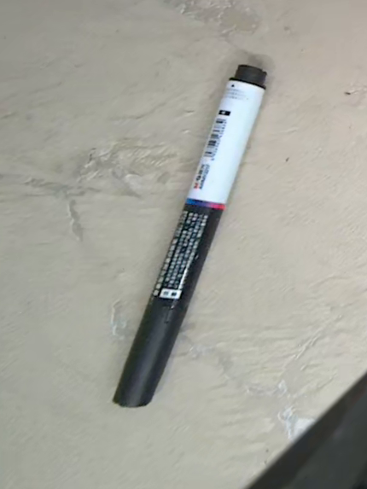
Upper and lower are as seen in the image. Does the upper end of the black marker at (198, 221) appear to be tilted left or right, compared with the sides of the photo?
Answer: Right.
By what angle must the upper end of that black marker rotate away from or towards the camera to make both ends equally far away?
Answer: Turn it away from the camera by 2°.
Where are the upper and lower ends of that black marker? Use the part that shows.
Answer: (254, 65) and (130, 407)
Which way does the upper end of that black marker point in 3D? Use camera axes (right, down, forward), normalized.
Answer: x=0.24, y=-0.97, z=-0.06
